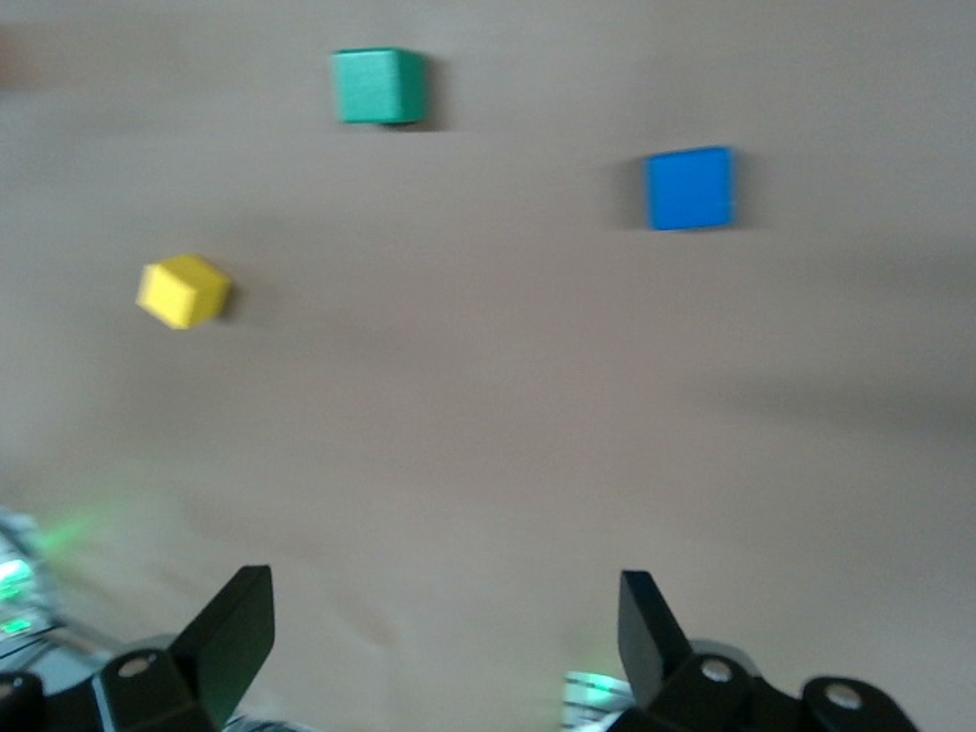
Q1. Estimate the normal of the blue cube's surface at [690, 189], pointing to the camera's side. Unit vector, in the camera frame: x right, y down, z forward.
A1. (-0.32, 0.35, -0.88)

